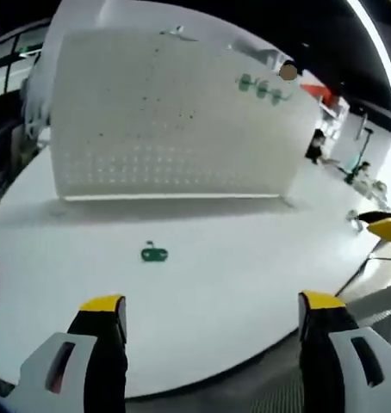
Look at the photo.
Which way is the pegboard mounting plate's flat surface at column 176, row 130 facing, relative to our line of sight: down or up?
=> Down
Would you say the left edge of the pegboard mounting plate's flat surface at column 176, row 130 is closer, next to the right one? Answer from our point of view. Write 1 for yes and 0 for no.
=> 1
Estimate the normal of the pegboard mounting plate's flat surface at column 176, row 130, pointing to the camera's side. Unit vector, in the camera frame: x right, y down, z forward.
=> (0.34, 0.58, -0.74)
